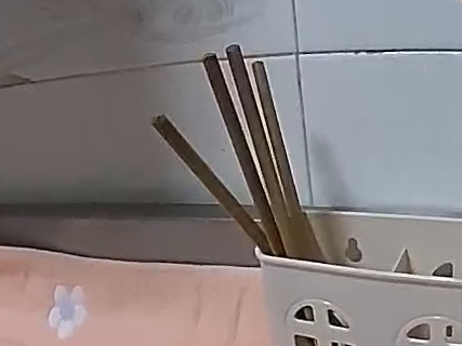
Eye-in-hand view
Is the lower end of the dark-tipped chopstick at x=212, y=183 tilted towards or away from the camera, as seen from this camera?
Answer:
Away
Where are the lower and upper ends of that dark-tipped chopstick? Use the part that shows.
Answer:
x=270, y=250 and x=155, y=116
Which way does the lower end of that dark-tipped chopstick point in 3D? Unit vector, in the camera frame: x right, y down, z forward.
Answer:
x=0.60, y=0.72, z=0.35
